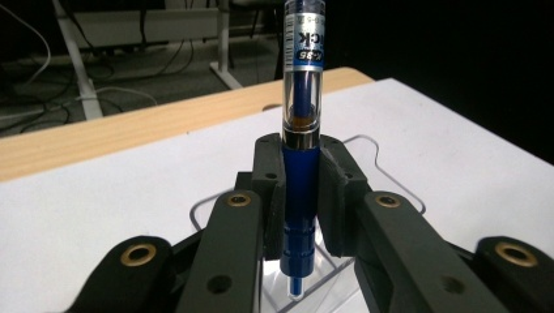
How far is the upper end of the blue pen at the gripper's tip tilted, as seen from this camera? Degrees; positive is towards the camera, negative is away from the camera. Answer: 11
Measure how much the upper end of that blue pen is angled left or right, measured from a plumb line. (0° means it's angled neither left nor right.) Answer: 16 deg left.
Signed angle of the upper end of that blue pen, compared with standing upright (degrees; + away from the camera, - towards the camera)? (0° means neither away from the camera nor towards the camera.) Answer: 31
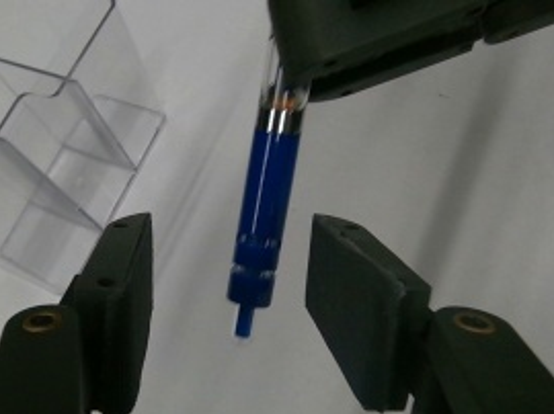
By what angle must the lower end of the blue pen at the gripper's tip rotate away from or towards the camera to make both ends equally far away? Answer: 0 deg.
